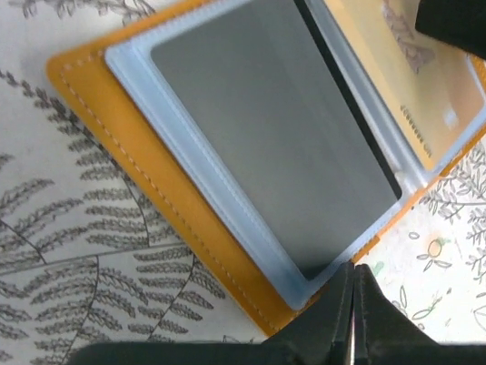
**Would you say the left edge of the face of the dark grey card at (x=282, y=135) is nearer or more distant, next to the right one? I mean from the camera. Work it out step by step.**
Normal (right, down, forward): [0.31, -0.06, -0.95]
Result: nearer

